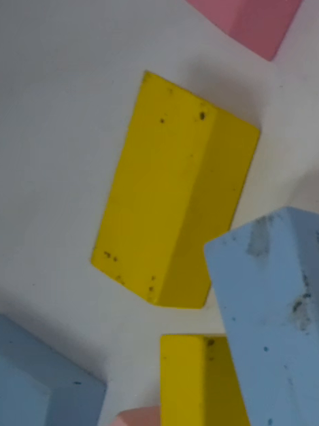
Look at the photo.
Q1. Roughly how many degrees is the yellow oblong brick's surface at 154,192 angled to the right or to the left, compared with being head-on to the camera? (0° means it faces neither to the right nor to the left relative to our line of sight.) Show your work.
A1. Normal (right, down, forward): (-0.80, -0.13, -0.58)
Result: 55° left

